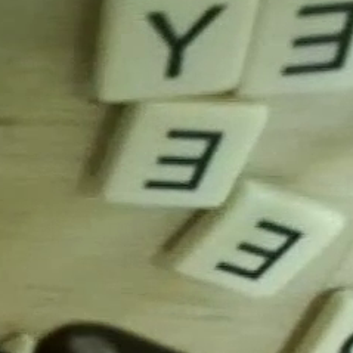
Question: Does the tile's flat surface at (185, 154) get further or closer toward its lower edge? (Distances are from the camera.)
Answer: further

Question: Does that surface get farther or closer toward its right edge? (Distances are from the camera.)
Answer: farther

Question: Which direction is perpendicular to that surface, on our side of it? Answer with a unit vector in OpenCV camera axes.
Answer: [0.35, 0.62, -0.71]

